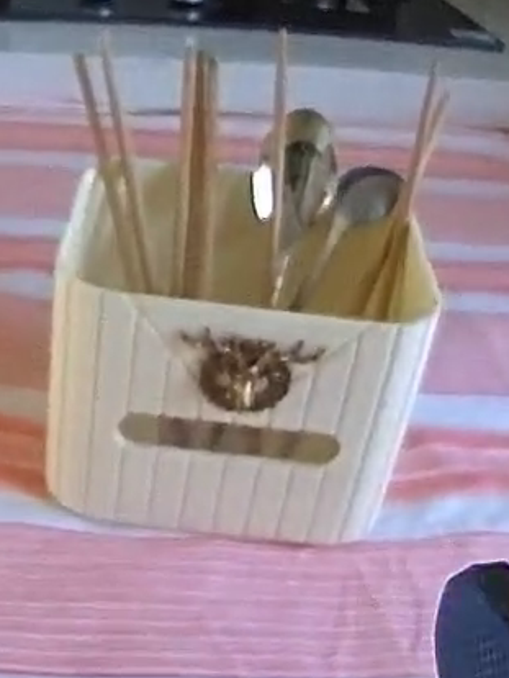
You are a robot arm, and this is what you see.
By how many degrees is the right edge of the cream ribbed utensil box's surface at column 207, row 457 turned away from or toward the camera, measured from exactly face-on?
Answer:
toward the camera by 3 degrees
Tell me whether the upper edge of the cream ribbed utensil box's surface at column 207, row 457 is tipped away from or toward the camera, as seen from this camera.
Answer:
toward the camera
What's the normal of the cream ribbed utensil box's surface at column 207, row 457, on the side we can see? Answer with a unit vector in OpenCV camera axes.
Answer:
[0.01, 0.55, -0.83]
